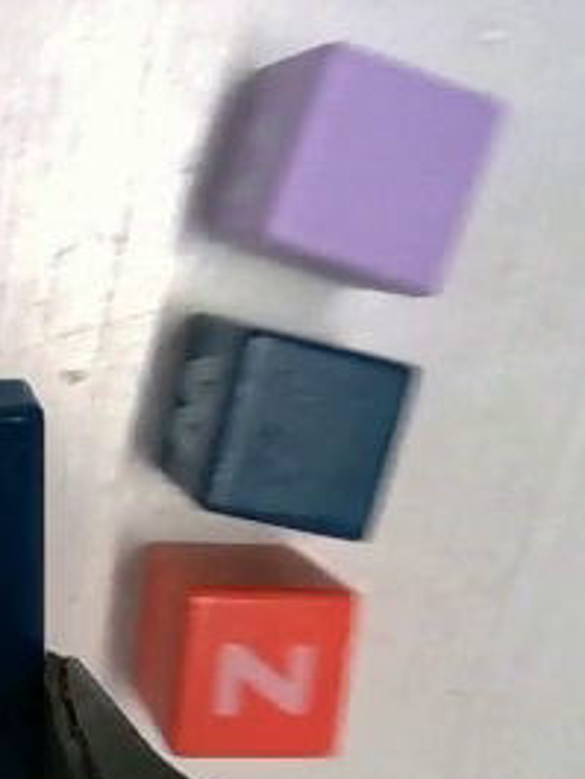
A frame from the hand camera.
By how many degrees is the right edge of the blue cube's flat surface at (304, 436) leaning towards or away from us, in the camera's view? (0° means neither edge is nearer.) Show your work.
Normal (right, down, forward): x=0.35, y=0.12, z=-0.93
Result: Away by 21 degrees.

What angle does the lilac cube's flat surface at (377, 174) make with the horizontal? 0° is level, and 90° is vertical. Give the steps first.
Normal (right, down, forward): x=0.36, y=0.14, z=-0.92
Up: x=0.34, y=0.13, z=-0.93
Result: 1 degree.

